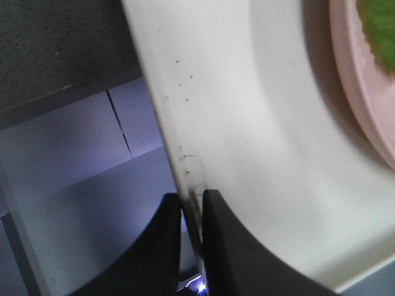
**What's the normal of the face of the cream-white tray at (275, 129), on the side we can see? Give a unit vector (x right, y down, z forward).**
(0.29, 0.08, -0.95)

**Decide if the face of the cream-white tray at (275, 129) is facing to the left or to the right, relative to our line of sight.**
right

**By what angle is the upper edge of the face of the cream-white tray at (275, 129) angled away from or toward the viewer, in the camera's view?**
toward by 2°

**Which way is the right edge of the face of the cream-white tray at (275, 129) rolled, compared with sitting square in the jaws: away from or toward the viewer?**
away

